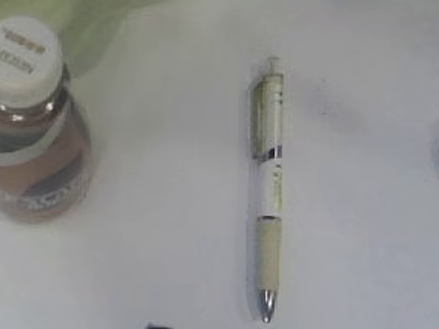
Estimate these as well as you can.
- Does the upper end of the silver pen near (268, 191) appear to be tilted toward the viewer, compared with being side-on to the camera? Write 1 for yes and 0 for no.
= 0
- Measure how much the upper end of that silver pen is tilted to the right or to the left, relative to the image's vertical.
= 0°
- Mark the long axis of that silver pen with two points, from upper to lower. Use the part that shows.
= (269, 59) and (268, 322)
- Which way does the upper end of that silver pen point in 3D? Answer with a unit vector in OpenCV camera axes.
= (0.02, -0.94, 0.33)
